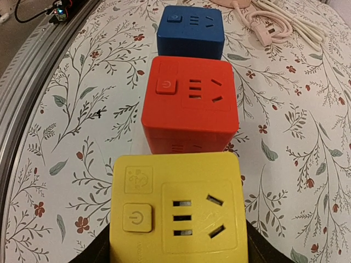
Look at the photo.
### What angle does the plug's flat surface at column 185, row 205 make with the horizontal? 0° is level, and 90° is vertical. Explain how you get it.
Normal (right, down, forward): x=-0.01, y=-0.46, z=-0.89
Up: x=-0.03, y=-0.41, z=-0.91
Result: 3°.

